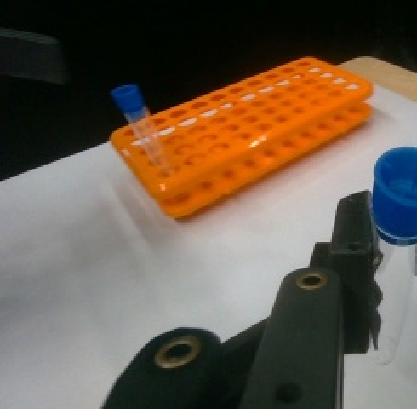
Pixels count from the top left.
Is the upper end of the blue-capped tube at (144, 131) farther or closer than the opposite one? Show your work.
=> Ends: upper (123, 85); lower (164, 173)
Axis, lower to upper (right, down, forward): x=-0.25, y=-0.68, z=-0.69
Result: Closer
